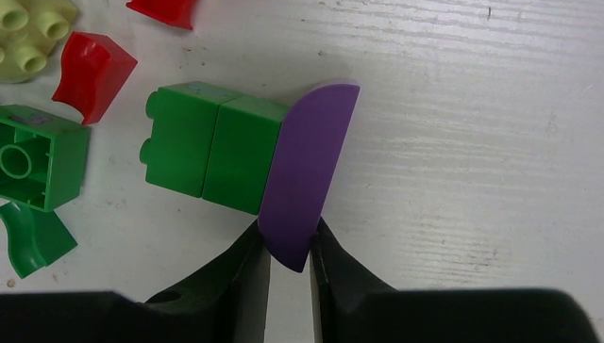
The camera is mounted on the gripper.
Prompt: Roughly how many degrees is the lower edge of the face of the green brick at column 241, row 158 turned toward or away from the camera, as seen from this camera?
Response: away by 13°

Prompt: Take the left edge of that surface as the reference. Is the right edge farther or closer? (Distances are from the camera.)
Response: closer

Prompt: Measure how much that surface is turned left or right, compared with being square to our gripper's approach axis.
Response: left by 8°

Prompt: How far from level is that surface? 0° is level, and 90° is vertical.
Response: 3°

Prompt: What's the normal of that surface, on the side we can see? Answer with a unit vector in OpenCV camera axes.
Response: x=-0.12, y=0.25, z=-0.96

